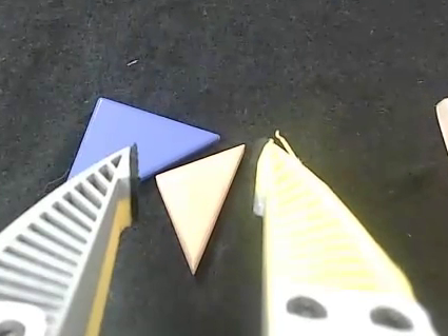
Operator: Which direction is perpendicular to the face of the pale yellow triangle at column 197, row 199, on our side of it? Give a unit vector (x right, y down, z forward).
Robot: x=0.17, y=-0.31, z=-0.94
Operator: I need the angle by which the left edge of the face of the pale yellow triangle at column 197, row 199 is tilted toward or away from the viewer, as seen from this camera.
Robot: 7 deg toward
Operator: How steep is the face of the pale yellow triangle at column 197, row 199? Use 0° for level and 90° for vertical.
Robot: 0 deg
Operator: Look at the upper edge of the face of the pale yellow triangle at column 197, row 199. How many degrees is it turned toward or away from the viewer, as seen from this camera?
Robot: 14 deg away
